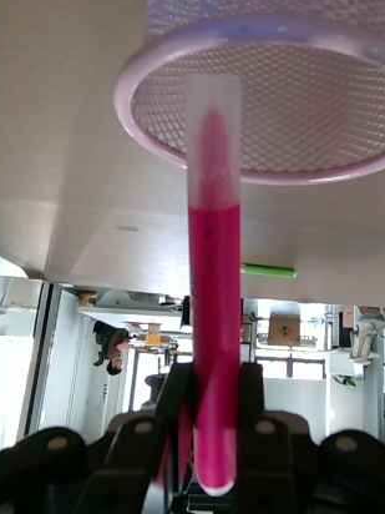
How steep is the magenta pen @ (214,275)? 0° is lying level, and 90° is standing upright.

63 degrees

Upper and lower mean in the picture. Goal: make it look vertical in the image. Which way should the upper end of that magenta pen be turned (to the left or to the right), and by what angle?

0 degrees

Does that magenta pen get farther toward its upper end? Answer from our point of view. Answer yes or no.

No

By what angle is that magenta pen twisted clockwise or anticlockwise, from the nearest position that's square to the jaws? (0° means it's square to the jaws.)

Clockwise by 1 degree

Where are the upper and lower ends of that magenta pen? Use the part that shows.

(213,75) and (216,494)

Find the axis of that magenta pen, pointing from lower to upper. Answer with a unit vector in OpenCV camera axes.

(-0.02, -0.96, -0.27)

